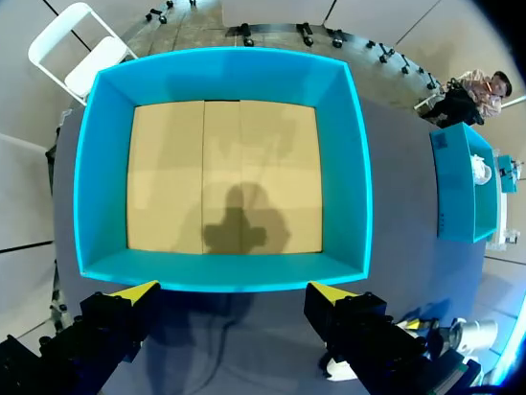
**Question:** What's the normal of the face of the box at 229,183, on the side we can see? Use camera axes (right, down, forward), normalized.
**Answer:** [0.14, -0.05, -0.99]

